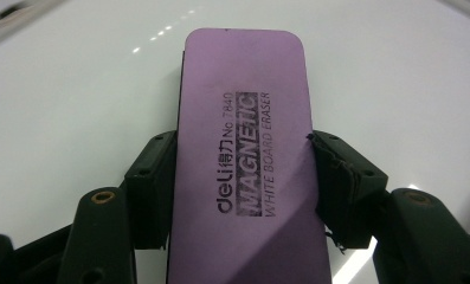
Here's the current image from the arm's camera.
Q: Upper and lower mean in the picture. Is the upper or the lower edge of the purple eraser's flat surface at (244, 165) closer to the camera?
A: lower
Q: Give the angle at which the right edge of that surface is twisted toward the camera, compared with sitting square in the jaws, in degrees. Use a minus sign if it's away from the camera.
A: -2
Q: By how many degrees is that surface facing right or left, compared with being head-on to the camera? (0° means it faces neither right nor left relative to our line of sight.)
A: right by 7 deg
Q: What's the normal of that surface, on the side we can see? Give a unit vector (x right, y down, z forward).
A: [0.09, -0.34, -0.94]
